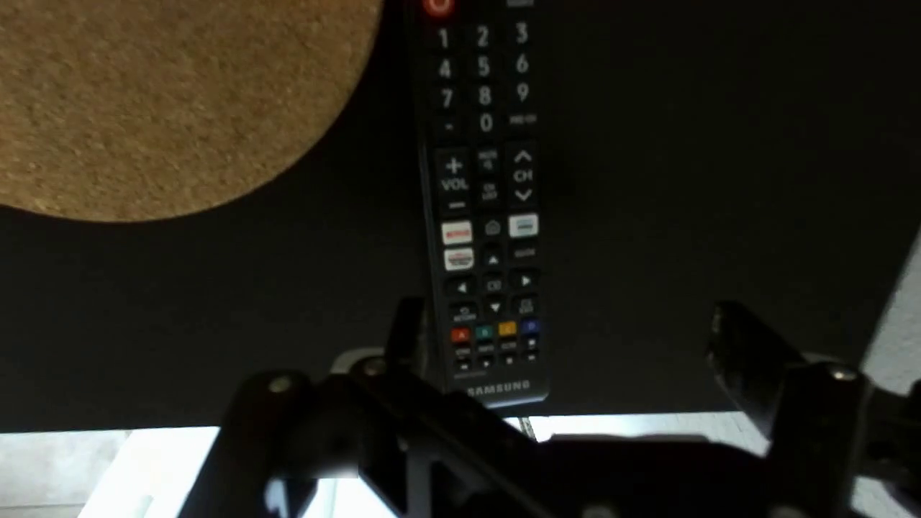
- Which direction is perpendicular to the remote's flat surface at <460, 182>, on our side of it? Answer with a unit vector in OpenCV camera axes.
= [0.19, 0.41, -0.89]
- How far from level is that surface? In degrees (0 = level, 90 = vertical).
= 2°
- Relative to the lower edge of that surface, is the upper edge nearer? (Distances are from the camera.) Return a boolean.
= True
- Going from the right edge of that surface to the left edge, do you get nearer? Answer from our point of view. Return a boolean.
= True
